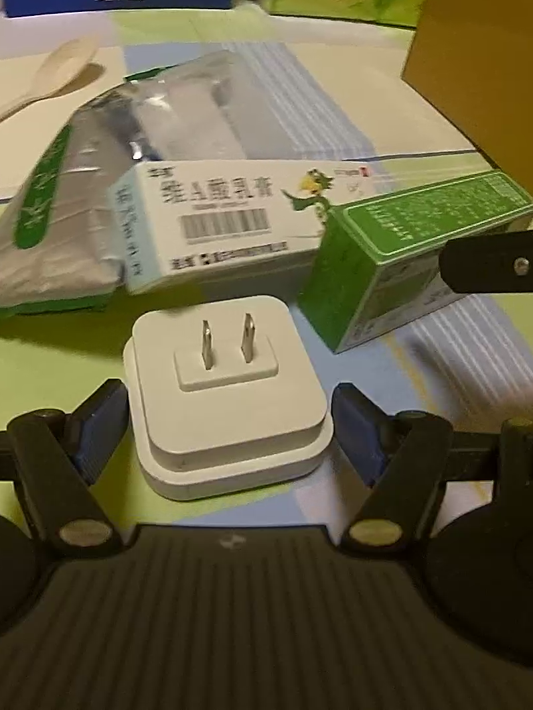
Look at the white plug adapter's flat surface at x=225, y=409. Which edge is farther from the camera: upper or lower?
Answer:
Upper
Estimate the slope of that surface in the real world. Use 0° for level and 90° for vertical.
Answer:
5°
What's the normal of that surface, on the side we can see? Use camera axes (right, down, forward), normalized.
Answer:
x=0.12, y=-0.55, z=-0.83
